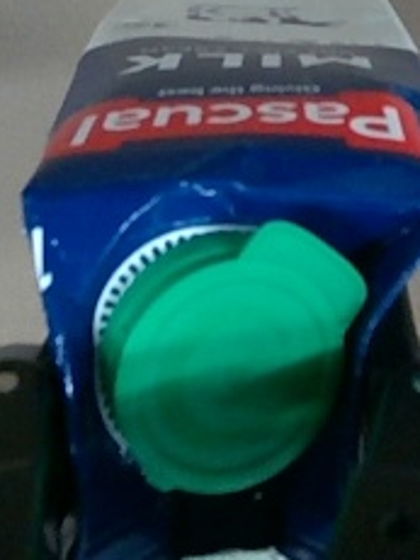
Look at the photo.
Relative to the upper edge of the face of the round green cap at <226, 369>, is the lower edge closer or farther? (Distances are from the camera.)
farther

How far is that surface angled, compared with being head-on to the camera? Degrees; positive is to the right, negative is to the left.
5

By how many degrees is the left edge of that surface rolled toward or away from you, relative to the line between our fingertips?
toward me by 9°

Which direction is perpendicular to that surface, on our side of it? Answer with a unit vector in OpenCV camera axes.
[0.05, 0.33, -0.94]

